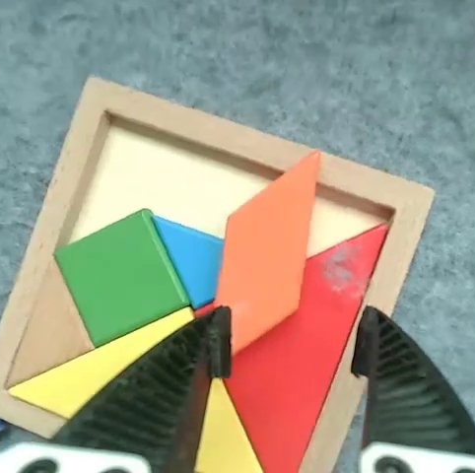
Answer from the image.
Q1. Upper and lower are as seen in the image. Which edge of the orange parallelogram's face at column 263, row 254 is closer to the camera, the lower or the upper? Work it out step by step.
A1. Normal (right, down, forward): (-0.56, -0.20, -0.81)
Result: the lower edge

